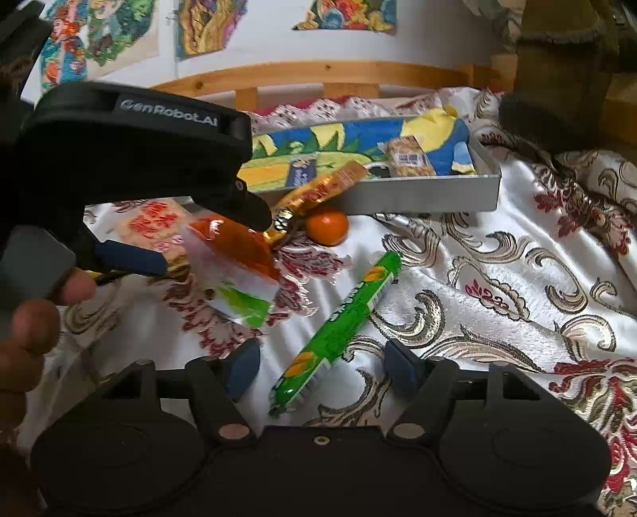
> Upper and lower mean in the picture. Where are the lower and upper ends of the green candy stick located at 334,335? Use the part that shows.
270,414 and 396,252
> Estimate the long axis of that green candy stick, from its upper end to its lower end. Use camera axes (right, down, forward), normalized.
x=-0.56, y=0.54, z=-0.62
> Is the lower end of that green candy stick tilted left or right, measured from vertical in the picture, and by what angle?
38 degrees left
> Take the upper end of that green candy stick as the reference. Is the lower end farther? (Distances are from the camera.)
no
